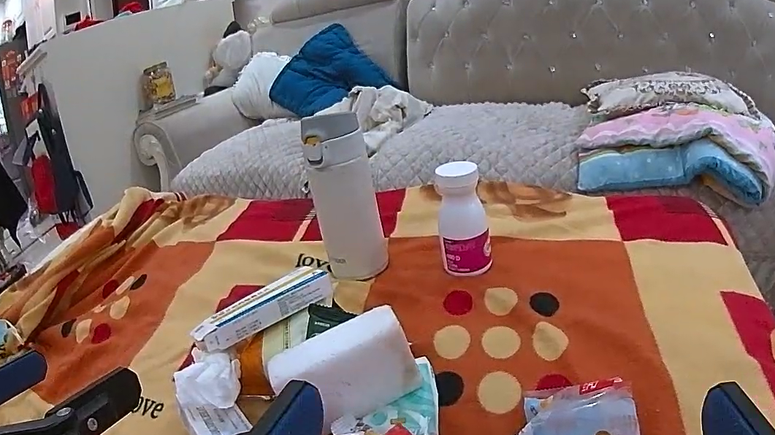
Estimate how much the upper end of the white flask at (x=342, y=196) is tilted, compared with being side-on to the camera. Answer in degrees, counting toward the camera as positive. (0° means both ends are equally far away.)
23
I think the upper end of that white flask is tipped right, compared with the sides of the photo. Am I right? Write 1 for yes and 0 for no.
0
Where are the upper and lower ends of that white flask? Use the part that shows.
(x=325, y=112) and (x=363, y=279)
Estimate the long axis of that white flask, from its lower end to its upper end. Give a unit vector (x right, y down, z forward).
(-0.18, -0.88, -0.44)
